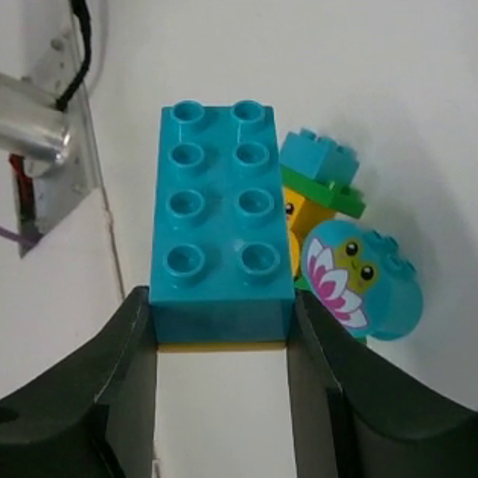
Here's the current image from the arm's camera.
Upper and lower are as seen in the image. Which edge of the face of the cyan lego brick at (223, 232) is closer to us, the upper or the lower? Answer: lower
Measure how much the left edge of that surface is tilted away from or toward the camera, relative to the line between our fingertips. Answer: 2 degrees away
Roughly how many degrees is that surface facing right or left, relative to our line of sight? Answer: 3 degrees left
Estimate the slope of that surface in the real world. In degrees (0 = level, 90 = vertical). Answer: 45 degrees
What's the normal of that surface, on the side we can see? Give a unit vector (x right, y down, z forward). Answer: [-0.03, -0.59, -0.80]
